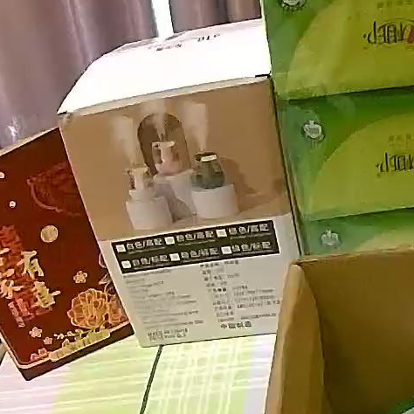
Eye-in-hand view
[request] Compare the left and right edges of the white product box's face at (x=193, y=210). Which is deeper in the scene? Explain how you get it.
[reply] Normal (right, down, forward): [-0.19, 0.52, -0.84]
Result: The left edge
